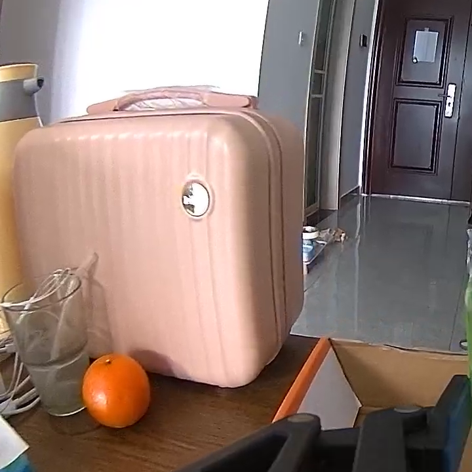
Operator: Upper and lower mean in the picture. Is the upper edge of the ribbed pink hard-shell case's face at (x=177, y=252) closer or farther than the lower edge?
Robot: closer
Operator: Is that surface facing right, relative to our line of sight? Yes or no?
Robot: no
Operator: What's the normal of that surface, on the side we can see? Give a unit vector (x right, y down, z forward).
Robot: [-0.42, 0.29, -0.86]
